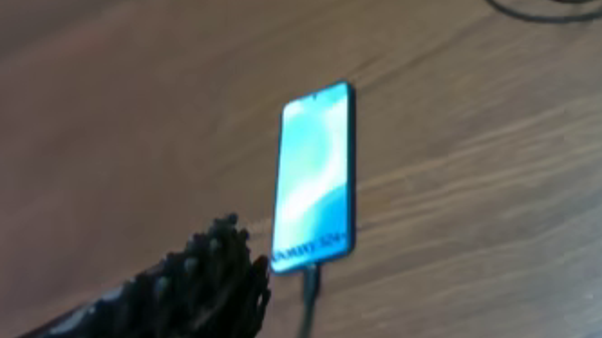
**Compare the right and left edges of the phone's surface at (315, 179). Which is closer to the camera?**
right

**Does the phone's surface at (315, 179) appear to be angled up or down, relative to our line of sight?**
up

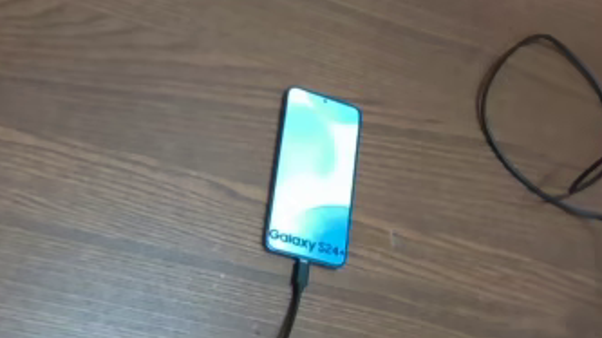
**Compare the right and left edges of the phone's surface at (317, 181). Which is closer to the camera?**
left

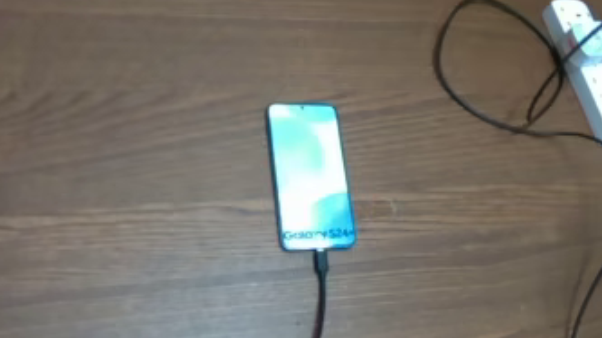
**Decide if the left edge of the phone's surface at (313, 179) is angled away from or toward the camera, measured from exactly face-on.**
toward

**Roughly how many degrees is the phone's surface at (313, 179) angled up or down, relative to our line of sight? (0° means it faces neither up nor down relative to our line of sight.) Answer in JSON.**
{"direction": "up", "degrees": 24}

